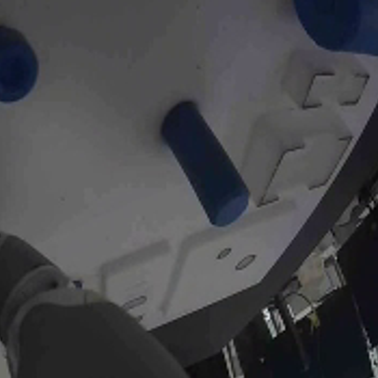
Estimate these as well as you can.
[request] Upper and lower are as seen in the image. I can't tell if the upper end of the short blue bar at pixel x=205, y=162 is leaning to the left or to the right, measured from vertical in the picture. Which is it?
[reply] To the left.
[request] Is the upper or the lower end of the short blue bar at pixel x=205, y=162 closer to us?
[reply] The lower end.
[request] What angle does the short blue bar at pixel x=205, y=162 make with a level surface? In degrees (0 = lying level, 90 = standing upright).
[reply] 88 degrees.
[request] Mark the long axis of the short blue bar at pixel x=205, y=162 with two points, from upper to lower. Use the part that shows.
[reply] x=170, y=110 and x=237, y=218
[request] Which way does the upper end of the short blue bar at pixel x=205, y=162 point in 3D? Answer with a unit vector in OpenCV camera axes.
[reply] [-0.51, -0.74, 0.44]
